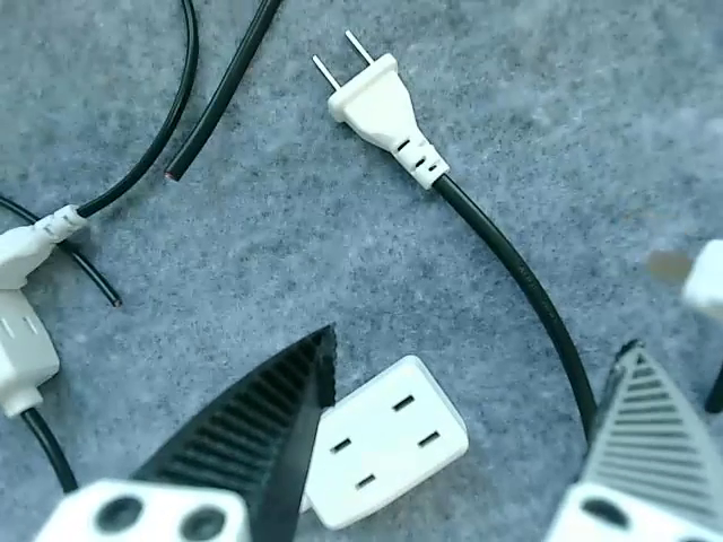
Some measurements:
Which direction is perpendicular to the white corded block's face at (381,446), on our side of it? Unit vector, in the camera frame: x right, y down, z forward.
[-0.14, 0.00, -0.99]
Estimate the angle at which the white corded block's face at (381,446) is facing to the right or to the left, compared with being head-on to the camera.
left by 6°
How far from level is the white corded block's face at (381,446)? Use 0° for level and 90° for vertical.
2°
